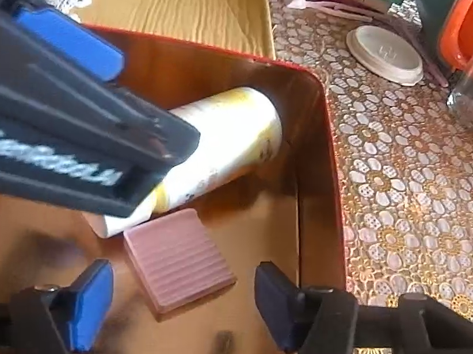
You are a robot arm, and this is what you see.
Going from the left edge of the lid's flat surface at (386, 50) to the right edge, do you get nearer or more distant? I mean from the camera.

more distant

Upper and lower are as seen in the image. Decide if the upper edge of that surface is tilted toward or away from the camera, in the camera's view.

away

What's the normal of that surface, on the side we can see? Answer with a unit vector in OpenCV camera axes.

x=0.20, y=-0.55, z=-0.81

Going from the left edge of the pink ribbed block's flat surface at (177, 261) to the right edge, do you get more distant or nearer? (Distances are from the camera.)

more distant

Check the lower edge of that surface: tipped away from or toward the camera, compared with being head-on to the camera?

toward

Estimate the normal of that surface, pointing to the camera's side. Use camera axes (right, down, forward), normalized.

x=0.35, y=-0.58, z=-0.74

